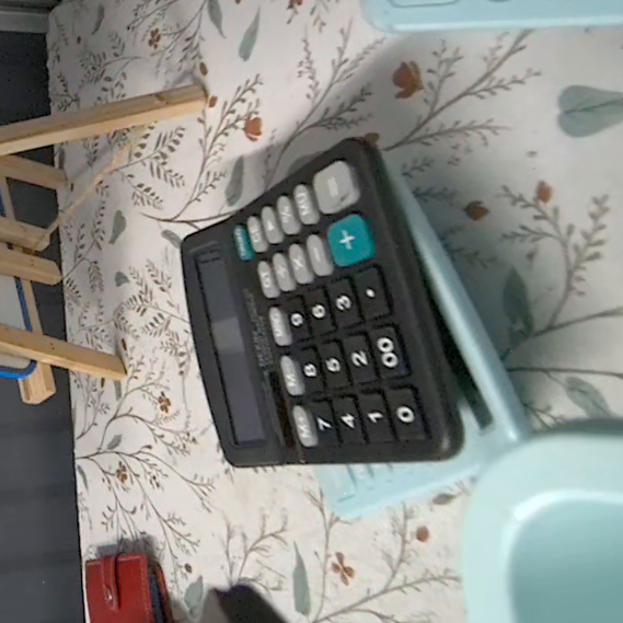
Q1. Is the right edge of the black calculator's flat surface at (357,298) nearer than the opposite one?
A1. Yes.

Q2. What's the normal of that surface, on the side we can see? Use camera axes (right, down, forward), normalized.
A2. (-0.82, 0.10, -0.57)

